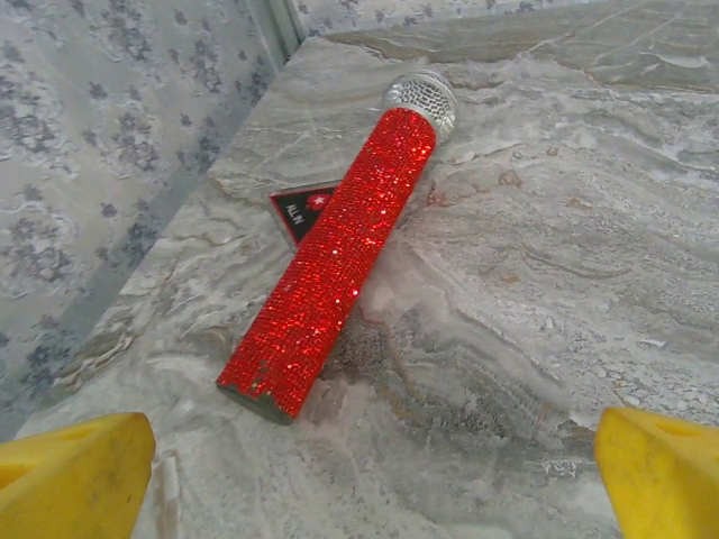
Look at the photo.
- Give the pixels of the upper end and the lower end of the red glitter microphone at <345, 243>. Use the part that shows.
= <438, 73> and <255, 409>
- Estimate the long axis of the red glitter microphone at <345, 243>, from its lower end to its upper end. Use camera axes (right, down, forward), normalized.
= x=0.40, y=-0.80, z=0.45
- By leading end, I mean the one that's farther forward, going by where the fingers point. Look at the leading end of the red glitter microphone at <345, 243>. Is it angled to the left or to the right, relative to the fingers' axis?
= Right
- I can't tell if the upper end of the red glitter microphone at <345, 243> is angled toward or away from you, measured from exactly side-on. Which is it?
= Away
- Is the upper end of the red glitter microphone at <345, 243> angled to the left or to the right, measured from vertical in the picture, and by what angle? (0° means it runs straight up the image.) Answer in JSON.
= {"direction": "right", "degrees": 29}
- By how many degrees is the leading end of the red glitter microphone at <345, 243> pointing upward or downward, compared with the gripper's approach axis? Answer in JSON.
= {"direction": "up", "degrees": 34}
